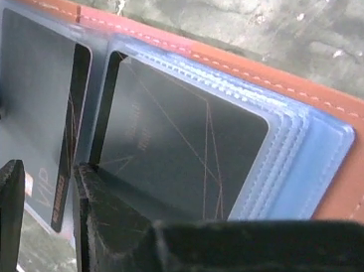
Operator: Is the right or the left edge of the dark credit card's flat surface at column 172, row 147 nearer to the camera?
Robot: The right edge
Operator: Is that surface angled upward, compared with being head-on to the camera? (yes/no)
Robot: No
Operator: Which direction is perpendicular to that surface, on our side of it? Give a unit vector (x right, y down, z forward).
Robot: x=-0.48, y=0.25, z=-0.84
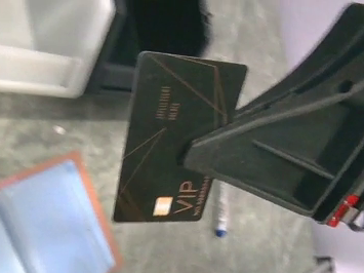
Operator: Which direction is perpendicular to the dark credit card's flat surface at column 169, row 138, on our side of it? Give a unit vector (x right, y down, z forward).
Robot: x=0.36, y=0.35, z=-0.87
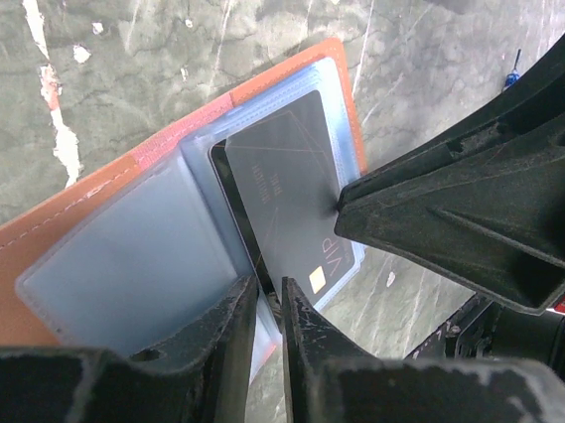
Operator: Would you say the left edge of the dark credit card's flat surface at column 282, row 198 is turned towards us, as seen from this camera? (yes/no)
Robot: Yes
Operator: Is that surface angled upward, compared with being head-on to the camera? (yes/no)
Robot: No
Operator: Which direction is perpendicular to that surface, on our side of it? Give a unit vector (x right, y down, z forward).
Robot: x=0.69, y=0.13, z=-0.71
